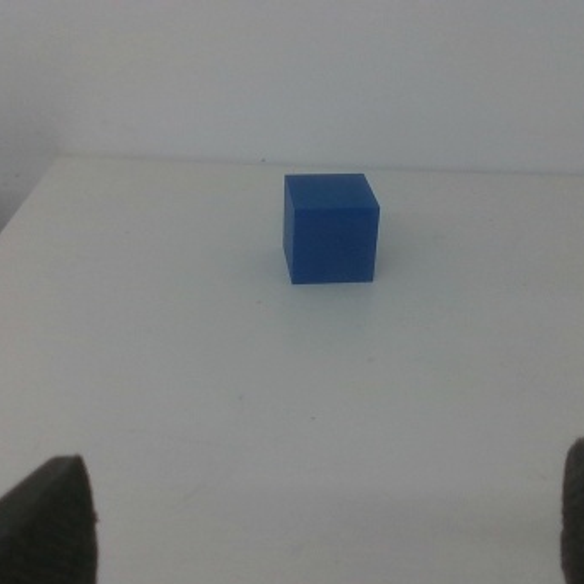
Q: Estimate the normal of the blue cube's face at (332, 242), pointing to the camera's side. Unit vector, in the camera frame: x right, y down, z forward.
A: (0.08, 0.64, -0.77)
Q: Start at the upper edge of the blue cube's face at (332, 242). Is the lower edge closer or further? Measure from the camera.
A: further
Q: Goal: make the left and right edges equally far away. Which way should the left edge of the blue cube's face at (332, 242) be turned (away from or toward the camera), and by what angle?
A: turn it away from the camera by 8 degrees
